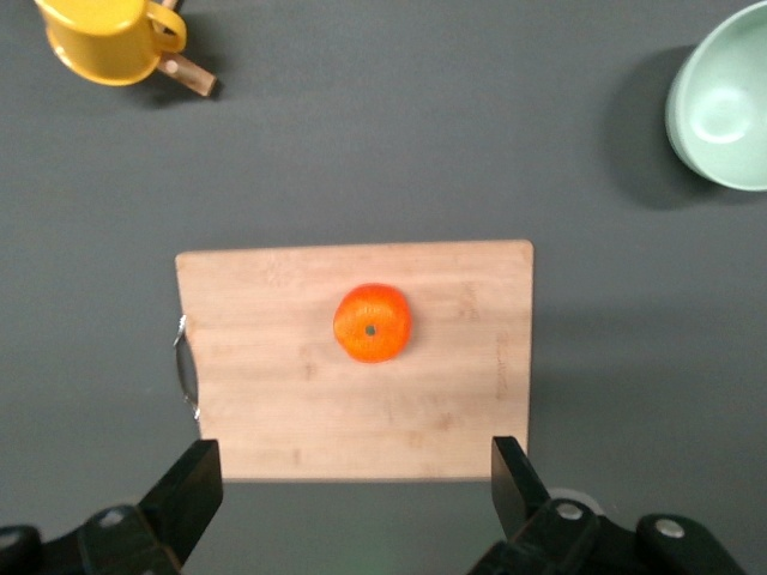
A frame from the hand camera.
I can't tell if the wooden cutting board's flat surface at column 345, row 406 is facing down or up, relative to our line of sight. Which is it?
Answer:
Down
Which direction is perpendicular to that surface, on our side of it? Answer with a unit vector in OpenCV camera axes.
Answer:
[-0.06, 0.22, -0.97]
